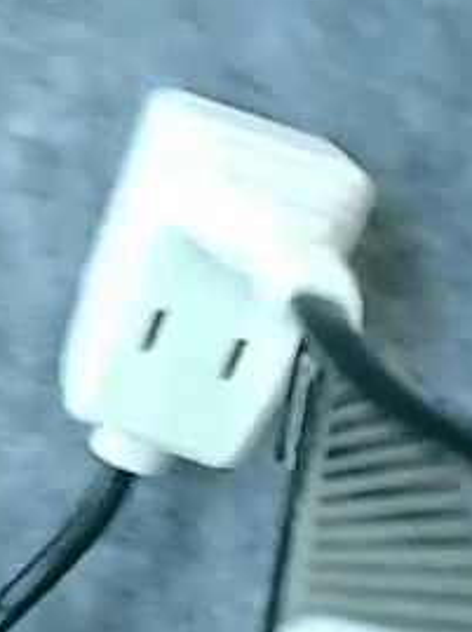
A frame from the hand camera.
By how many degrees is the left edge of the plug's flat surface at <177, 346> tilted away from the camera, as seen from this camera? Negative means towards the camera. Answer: 7
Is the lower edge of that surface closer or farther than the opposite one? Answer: farther
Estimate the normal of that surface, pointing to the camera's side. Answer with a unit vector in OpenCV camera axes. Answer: x=-0.06, y=0.37, z=-0.93
